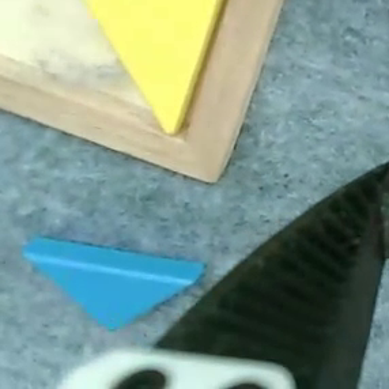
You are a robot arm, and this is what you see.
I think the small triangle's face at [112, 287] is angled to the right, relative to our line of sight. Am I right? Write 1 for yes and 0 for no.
0
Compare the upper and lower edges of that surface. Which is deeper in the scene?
the lower edge
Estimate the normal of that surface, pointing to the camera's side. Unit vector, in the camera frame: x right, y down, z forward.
x=-0.33, y=0.54, z=-0.77
